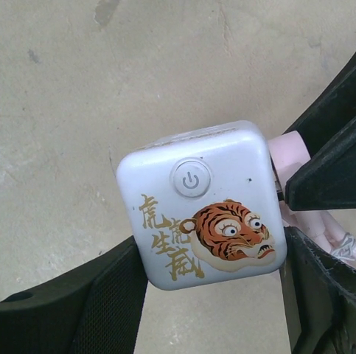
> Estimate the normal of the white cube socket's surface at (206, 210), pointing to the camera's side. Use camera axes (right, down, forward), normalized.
x=-0.16, y=0.24, z=-0.96
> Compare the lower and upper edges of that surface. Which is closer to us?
upper
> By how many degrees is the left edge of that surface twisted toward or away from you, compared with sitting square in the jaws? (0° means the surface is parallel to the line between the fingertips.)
0°
